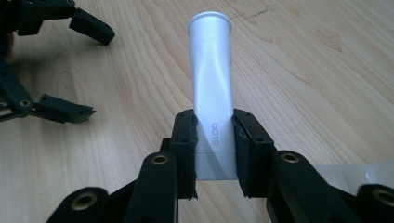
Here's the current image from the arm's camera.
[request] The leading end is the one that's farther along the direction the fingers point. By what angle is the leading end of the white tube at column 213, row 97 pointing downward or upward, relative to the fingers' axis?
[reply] 56° up
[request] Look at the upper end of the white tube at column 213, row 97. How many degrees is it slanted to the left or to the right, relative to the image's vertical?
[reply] 2° left
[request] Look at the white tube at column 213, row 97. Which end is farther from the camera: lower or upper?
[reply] upper
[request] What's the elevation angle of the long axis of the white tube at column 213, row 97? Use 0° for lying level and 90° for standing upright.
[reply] 11°
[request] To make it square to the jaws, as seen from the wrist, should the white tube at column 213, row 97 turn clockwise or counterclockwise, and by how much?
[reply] turn it 1° CW
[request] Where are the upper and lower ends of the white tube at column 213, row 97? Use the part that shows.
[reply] column 211, row 11 and column 216, row 179
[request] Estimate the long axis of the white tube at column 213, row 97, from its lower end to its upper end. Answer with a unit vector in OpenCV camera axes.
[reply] [-0.01, -0.96, 0.27]
